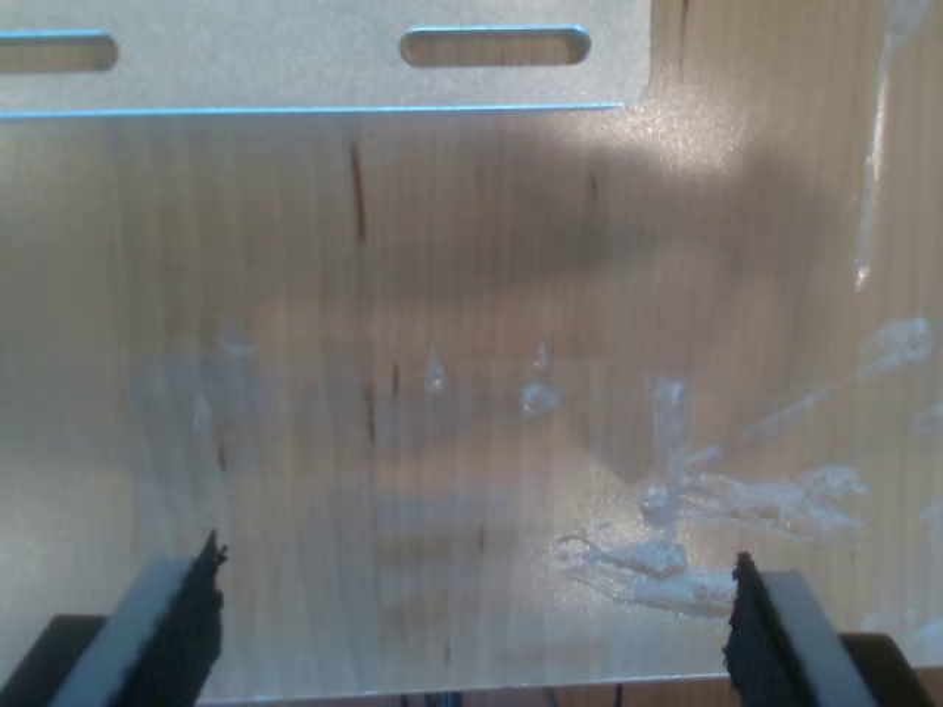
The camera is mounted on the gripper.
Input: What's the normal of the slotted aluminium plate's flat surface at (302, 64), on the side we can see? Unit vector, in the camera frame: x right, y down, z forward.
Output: (0.07, 0.23, -0.97)
